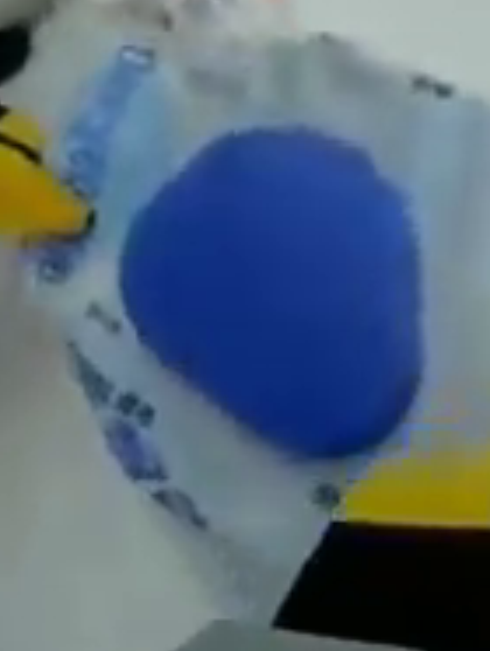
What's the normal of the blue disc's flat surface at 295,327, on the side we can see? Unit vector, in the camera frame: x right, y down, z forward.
(-0.64, -0.20, -0.74)

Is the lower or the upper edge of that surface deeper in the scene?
Upper.

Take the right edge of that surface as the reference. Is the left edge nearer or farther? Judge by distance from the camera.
Farther.

